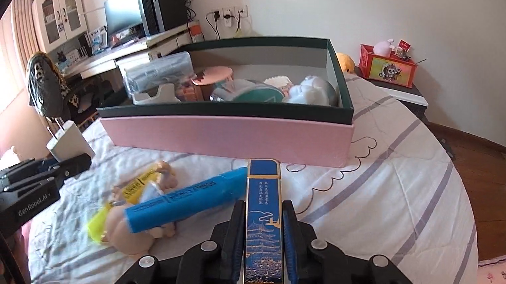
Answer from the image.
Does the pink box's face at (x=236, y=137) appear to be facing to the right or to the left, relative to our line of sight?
left
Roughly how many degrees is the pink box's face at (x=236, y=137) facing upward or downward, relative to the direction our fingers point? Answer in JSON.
{"direction": "down", "degrees": 30}
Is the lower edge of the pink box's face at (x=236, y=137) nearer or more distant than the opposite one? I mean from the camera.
more distant
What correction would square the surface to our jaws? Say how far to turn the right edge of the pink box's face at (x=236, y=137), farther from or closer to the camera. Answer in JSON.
{"turn": "farther", "degrees": 12}
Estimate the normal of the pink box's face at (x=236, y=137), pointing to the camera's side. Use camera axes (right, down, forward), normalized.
x=-0.23, y=0.64, z=-0.73
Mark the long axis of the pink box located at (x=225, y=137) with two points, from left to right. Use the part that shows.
(x=100, y=130) and (x=352, y=149)
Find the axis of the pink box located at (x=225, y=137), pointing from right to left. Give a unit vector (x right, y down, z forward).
x=-0.97, y=-0.09, z=0.23
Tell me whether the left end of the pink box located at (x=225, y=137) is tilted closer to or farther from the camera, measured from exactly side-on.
farther
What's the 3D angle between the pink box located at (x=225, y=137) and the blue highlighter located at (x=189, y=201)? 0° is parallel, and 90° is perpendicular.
54°
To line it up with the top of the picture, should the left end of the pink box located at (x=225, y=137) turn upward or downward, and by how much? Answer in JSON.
{"turn": "down", "degrees": 4}
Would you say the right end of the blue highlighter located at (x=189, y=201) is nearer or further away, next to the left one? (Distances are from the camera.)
further away
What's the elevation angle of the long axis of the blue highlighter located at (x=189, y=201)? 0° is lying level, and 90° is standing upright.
18°
